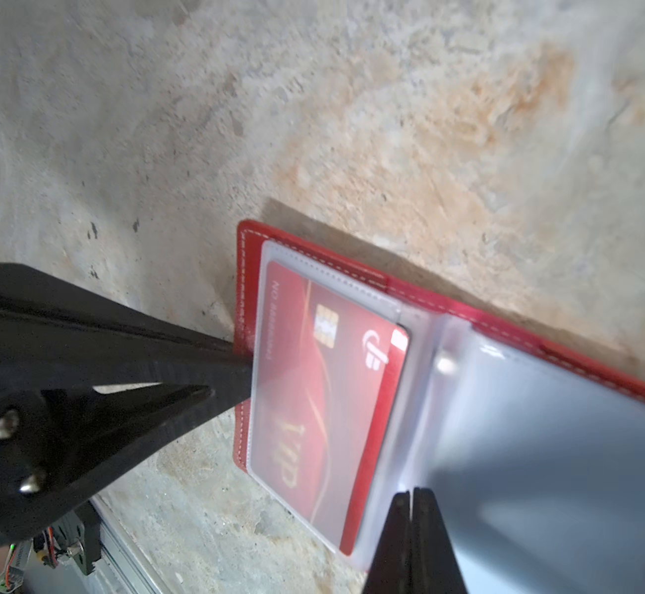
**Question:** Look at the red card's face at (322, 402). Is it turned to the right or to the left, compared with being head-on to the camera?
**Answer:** left

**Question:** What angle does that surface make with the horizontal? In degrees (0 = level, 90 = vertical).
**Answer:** 1°

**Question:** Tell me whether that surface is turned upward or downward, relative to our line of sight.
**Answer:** down

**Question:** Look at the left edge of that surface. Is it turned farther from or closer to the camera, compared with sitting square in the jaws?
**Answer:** farther

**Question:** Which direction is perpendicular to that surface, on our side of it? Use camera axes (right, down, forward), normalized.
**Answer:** (-0.69, 0.13, -0.71)

